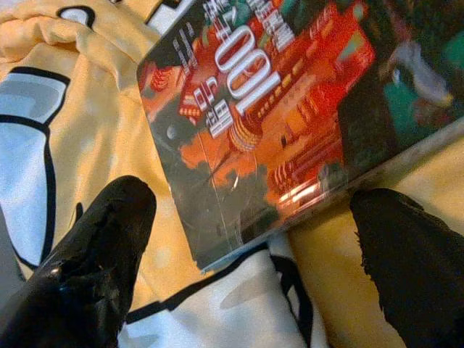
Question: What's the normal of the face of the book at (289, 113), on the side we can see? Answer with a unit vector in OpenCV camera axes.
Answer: (-0.61, -0.16, -0.77)

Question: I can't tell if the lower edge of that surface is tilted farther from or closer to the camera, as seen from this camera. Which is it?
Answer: closer to the camera

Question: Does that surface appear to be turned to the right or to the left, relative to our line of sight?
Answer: to the left

